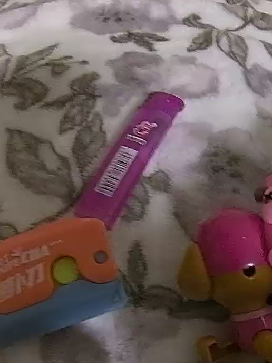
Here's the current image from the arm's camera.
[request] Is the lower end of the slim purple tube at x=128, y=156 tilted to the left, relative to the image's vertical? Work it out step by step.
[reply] Ends: lower x=91, y=223; upper x=170, y=92
Result: yep
